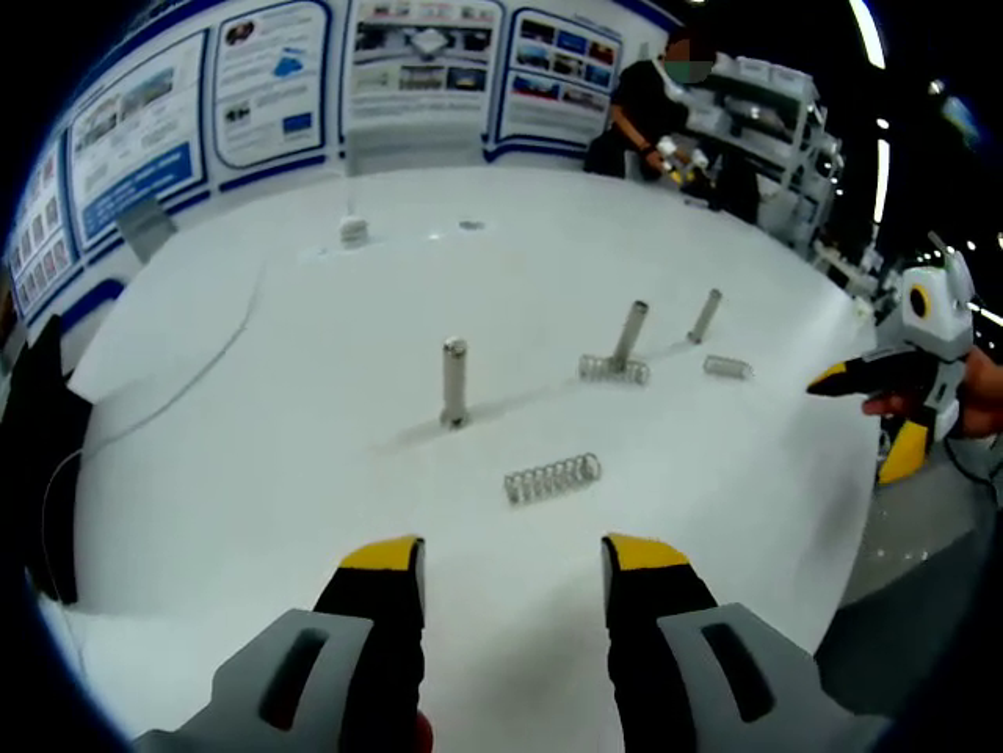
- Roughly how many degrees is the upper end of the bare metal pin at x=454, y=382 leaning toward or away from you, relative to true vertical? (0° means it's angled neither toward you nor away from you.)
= 0 degrees
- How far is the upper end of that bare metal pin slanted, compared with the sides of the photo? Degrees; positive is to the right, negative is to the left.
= 1
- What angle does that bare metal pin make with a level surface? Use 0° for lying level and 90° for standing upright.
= 89 degrees
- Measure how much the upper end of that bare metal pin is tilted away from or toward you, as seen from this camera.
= toward by 47 degrees
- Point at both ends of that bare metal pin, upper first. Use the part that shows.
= x=455, y=338 and x=454, y=427
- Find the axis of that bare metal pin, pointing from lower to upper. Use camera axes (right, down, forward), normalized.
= [0.11, -0.71, -0.70]
